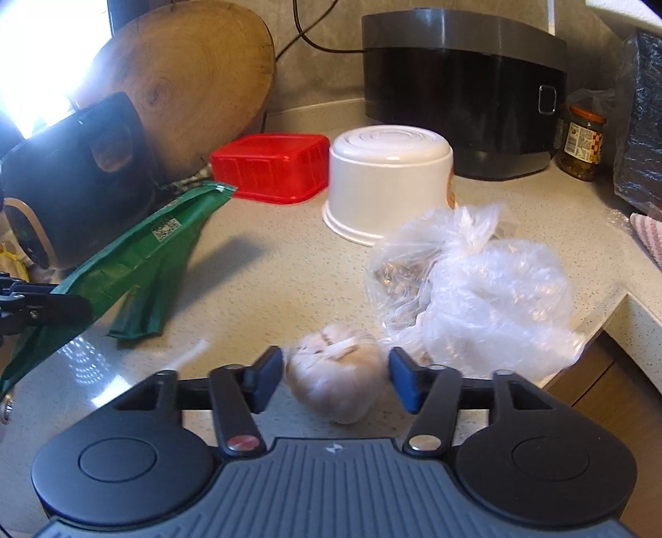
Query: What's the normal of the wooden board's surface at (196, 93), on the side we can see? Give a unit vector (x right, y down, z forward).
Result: (0.11, 0.33, -0.94)
